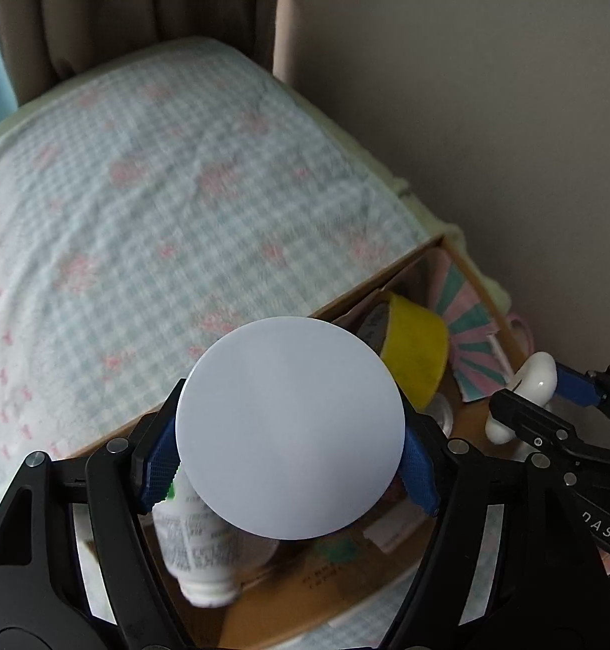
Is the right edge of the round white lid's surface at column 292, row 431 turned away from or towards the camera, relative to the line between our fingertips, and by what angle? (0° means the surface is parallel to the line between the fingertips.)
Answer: 7 deg away from the camera
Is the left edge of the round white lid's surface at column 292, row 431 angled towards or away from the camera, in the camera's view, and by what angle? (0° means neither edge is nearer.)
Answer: 8 deg towards the camera
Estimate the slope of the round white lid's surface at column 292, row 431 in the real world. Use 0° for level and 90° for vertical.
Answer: 6 deg
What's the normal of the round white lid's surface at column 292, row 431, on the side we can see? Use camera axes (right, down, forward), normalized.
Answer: (0.18, -0.32, -0.93)
